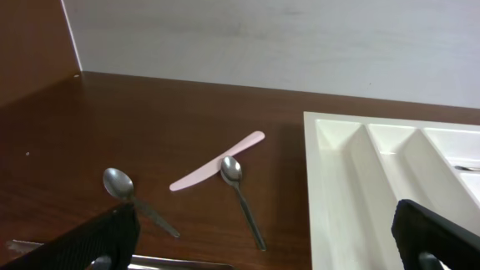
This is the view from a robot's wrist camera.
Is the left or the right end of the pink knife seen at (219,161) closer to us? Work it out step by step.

Ends: left (172,192); right (262,132)
Axis, right to left (right, down, forward): (-0.67, 0.42, -0.61)
Result: Left

